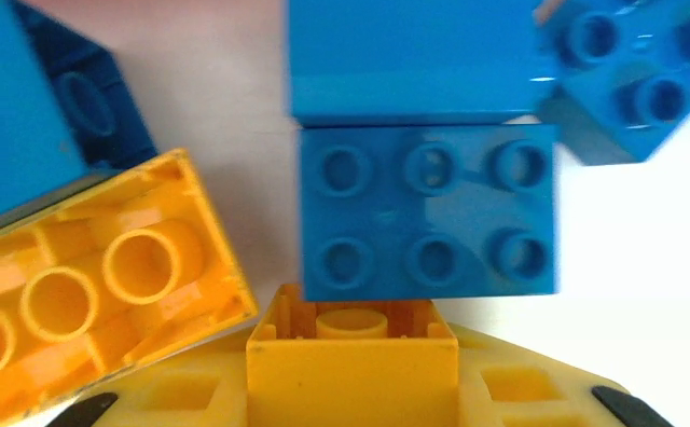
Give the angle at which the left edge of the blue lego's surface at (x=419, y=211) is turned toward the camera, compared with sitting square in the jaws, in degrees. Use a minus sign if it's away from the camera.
2
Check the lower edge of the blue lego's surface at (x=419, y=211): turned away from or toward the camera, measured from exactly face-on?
away
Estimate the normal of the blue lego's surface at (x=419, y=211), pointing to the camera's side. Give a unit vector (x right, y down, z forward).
[0.02, 0.16, -0.99]
